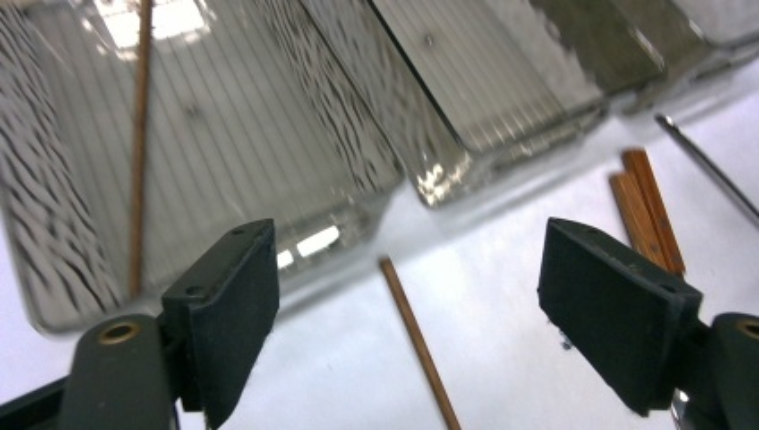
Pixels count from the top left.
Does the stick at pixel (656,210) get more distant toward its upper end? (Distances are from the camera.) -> yes
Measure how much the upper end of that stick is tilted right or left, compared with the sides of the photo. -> left by 20 degrees
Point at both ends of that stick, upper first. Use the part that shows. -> (633,148) and (680,275)
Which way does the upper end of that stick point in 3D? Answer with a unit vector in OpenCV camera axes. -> [-0.06, -0.92, 0.38]
